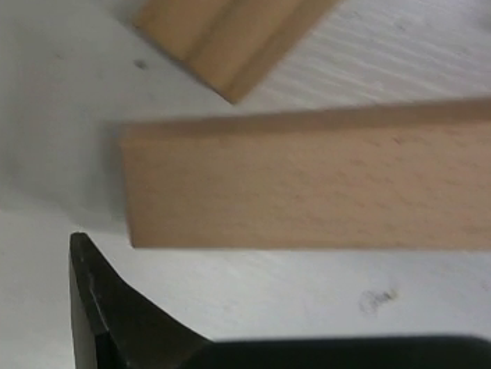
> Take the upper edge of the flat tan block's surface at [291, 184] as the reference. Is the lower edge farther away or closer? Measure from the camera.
farther away
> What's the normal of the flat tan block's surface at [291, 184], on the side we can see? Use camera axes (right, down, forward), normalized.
(0.06, 0.38, -0.92)
